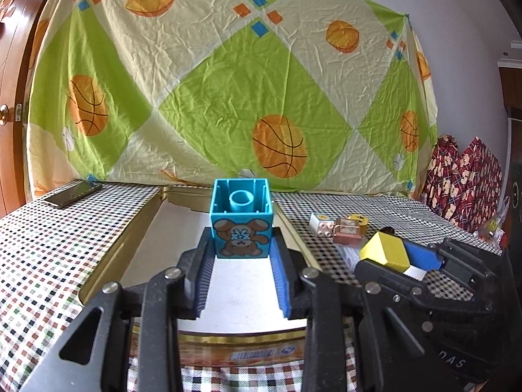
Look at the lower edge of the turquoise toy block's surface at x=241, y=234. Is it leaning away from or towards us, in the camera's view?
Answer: Away from us
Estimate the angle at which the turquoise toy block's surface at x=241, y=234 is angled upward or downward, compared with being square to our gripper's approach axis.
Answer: 15 degrees downward
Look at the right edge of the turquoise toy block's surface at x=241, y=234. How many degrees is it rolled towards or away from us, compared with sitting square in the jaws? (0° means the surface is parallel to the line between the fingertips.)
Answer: 1 degree towards us
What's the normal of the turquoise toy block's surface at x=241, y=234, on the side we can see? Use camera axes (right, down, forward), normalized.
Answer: (0.07, 0.57, -0.82)
